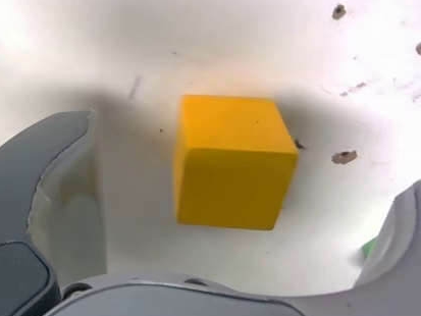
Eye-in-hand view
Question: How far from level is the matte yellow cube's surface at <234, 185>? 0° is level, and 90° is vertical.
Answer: 2 degrees

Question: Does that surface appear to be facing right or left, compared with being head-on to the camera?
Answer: right

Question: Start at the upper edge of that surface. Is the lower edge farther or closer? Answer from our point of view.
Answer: farther

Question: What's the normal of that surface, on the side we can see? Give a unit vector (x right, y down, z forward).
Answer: [0.11, 0.57, -0.81]

